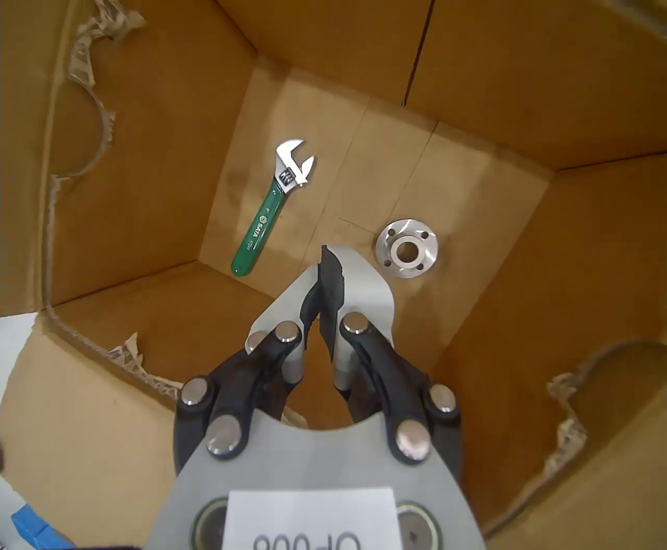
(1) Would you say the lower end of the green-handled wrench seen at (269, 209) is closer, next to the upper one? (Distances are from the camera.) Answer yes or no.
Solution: no
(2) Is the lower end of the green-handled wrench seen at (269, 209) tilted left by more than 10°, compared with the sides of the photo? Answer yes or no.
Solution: yes
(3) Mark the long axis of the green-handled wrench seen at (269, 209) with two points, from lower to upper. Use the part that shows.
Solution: (237, 276) and (303, 140)
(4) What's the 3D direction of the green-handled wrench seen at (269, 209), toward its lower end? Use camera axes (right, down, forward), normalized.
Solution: x=-0.50, y=0.81, z=0.31
